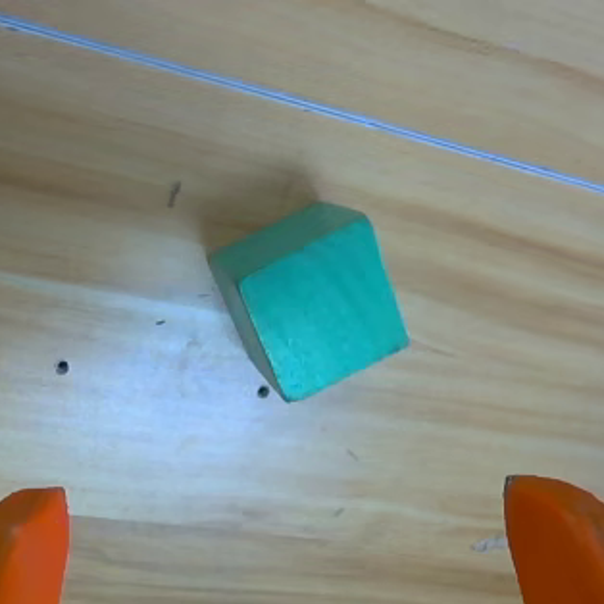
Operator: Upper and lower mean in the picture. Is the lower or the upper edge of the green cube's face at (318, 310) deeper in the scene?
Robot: the lower edge
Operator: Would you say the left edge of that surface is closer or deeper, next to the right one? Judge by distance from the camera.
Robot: closer
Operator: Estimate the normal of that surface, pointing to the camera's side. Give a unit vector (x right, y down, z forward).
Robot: [0.29, 0.20, -0.93]
